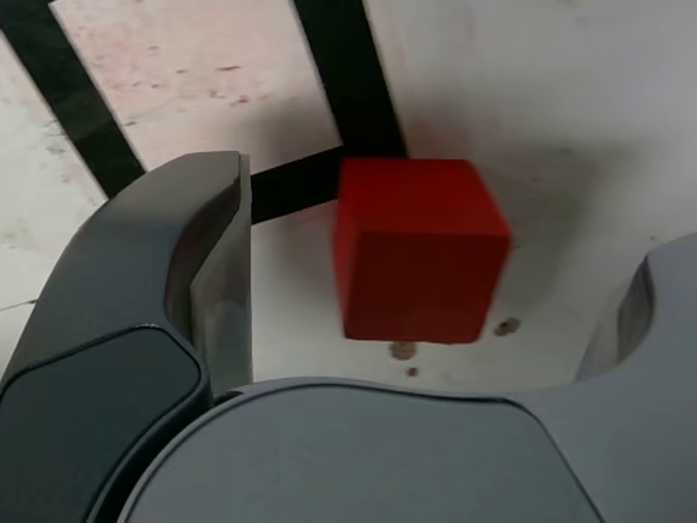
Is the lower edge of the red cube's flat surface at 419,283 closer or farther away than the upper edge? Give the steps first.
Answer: Normal (right, down, forward): x=0.09, y=0.59, z=-0.80
Result: Farther away
